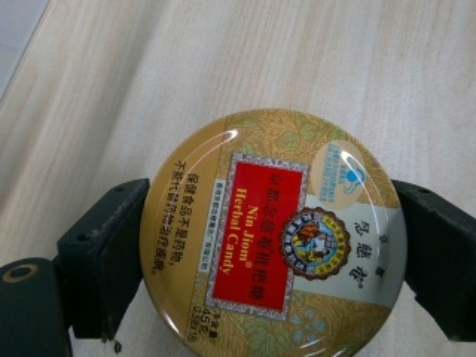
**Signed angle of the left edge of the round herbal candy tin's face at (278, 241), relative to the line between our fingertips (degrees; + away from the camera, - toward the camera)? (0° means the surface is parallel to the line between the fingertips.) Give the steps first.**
Normal (right, down, forward): (-0.02, -0.19, -0.98)
Line between the fingertips: (1.00, 0.00, 0.00)
Result: 1

